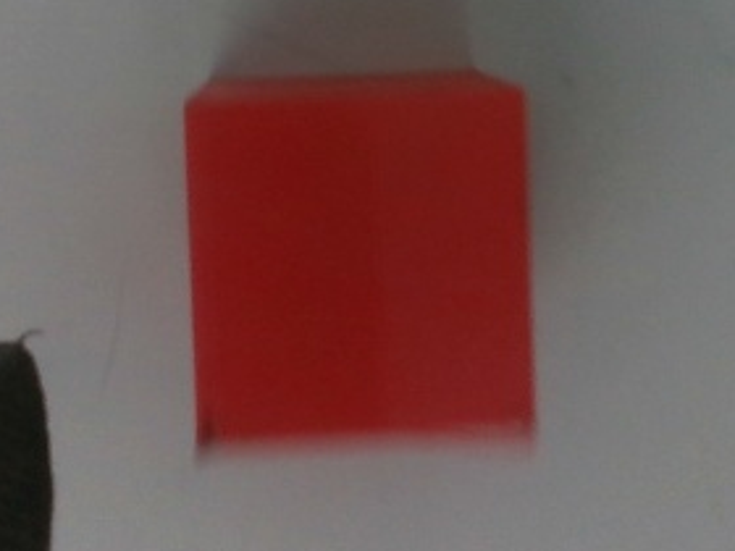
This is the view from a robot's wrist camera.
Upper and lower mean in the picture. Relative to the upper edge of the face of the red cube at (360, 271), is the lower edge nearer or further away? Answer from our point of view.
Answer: Further away
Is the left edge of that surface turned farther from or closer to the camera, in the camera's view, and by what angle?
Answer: Closer by 5 degrees
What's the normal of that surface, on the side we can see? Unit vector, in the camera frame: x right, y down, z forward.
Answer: [0.10, 0.20, -0.97]
